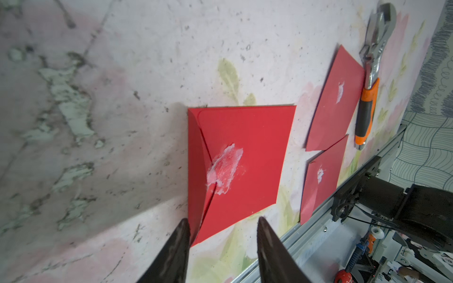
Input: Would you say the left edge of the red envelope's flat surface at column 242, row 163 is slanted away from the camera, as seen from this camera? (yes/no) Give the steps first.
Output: Normal (right, down, forward): (0.54, 0.33, -0.77)
Result: No.
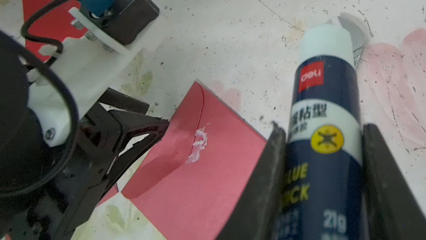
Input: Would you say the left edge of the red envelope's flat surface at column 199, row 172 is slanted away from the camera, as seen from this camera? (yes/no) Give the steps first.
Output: Normal (right, down, forward): (-0.44, 0.07, -0.89)
Result: Yes.
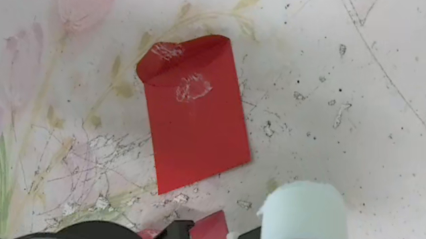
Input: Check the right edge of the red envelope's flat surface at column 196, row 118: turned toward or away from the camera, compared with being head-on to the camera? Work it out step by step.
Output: Normal (right, down, forward): (-0.61, -0.14, -0.78)
Result: Toward.
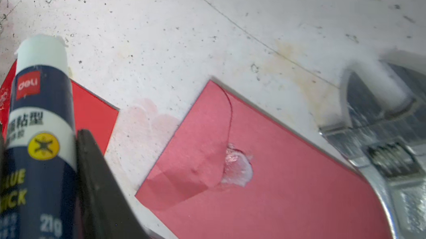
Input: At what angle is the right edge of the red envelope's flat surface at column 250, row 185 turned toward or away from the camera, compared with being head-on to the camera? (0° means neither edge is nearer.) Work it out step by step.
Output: Normal (right, down, forward): (-0.08, 0.27, -0.96)
Result: Toward by 2°.
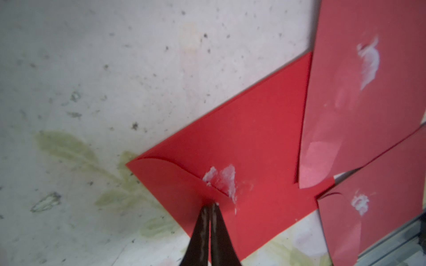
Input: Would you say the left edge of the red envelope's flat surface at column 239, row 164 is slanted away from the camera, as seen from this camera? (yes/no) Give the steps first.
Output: Normal (right, down, forward): (0.23, 0.34, -0.91)
Result: No.
